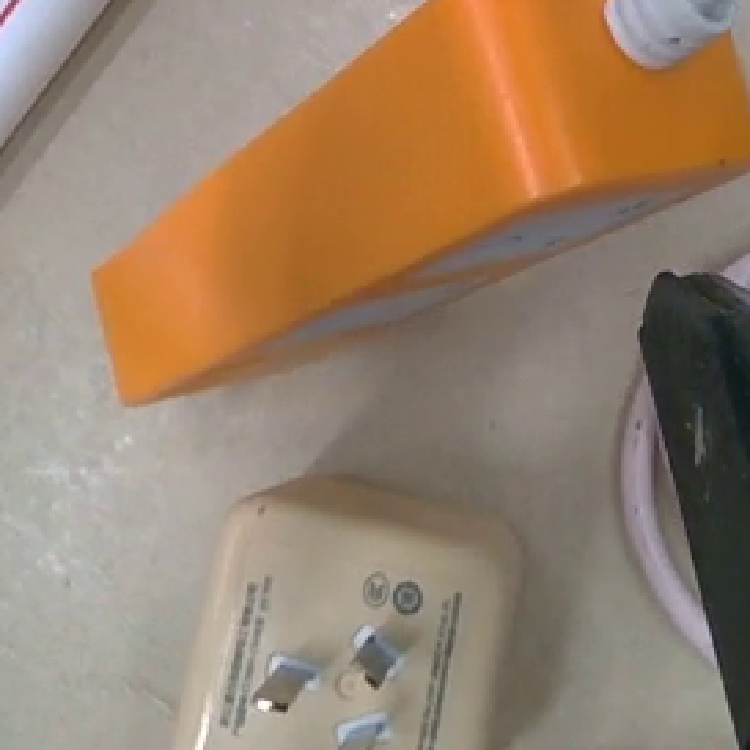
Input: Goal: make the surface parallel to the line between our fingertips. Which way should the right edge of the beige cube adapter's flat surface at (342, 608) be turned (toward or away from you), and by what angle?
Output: turn it 8° away from me
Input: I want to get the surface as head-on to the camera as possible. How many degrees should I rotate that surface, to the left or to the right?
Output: turn it 9° right
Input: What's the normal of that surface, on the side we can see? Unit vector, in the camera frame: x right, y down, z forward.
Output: (-0.13, -0.03, -0.99)
